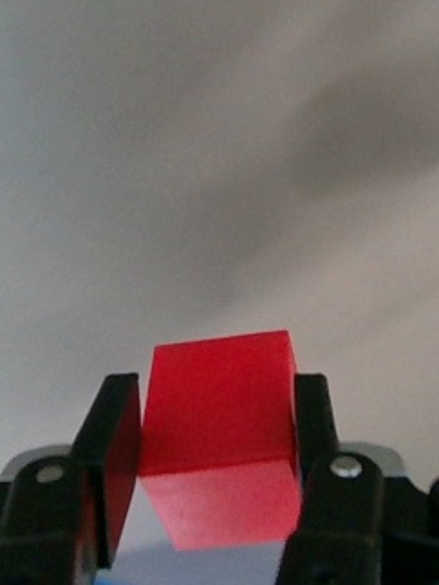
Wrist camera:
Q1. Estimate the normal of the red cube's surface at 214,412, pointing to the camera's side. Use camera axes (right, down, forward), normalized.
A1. x=-0.14, y=-0.79, z=-0.60

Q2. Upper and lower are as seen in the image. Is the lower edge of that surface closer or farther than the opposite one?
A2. closer

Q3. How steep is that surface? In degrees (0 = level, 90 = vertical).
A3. 76°

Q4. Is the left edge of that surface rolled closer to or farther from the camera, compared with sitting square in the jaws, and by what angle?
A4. farther from the camera by 6°

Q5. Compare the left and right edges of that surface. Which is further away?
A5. the left edge

